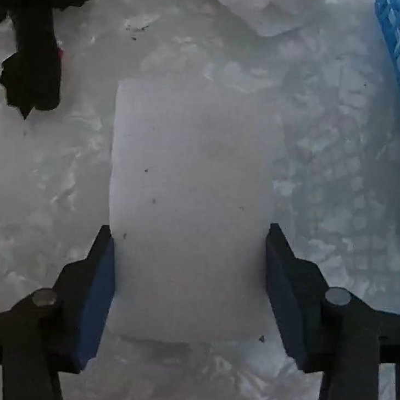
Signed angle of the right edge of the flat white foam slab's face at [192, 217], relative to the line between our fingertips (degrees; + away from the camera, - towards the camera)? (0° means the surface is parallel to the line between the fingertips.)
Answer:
0
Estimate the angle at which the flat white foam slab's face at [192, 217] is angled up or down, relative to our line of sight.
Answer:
up by 2 degrees
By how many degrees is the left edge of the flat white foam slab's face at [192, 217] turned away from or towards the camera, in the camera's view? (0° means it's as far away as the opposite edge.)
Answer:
0 degrees
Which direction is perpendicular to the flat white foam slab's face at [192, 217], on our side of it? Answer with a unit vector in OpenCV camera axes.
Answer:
(0.02, -0.08, -1.00)
